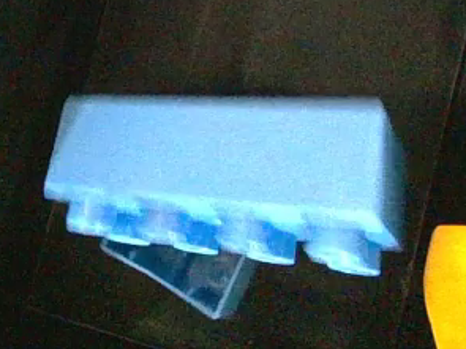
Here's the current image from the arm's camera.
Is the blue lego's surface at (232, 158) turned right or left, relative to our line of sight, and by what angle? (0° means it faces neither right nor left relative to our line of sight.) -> 17 degrees left
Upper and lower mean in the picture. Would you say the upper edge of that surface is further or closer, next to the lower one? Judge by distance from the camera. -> further
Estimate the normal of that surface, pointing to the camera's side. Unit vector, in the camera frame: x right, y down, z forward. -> [-0.28, -0.26, -0.92]
